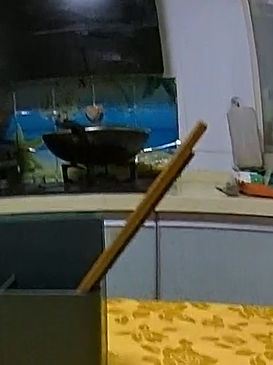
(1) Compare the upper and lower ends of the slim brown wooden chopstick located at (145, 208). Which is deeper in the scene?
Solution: lower
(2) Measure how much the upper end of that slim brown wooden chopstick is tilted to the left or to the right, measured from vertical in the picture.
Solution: right by 36°
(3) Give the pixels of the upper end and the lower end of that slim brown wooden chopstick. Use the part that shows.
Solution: (205, 123) and (82, 294)
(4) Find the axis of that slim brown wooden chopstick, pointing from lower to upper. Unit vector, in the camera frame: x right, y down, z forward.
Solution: x=0.53, y=-0.77, z=-0.35
